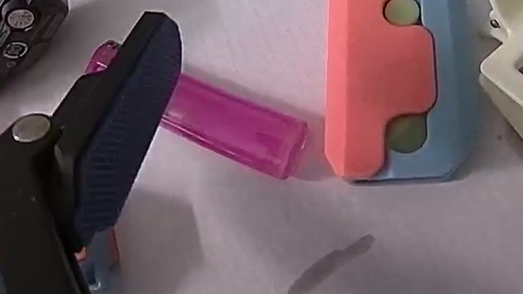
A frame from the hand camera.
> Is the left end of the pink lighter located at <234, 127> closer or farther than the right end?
Farther
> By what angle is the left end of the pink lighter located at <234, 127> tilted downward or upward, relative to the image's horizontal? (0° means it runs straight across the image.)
Up by 25 degrees
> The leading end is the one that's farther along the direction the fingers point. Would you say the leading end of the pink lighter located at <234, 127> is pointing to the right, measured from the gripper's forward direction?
No
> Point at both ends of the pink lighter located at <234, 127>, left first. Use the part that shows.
<170, 96> and <298, 156>
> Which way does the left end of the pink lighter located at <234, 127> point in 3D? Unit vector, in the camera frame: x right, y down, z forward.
(-0.85, -0.39, 0.35)
